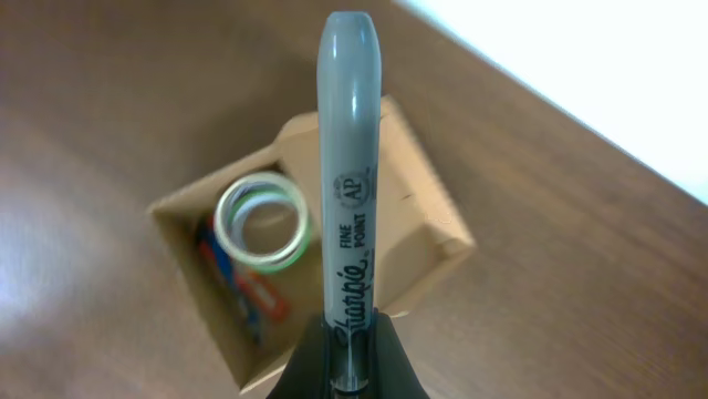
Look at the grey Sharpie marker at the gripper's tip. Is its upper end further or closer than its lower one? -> closer
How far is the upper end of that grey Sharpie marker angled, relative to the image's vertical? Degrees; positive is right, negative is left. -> 0
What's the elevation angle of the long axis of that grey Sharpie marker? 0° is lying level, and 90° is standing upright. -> 31°
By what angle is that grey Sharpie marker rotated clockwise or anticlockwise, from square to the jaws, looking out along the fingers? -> 0°
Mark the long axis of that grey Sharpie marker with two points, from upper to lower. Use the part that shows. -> <350, 12> and <348, 394>
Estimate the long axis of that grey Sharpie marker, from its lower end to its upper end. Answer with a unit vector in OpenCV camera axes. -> x=0.01, y=-0.93, z=-0.37
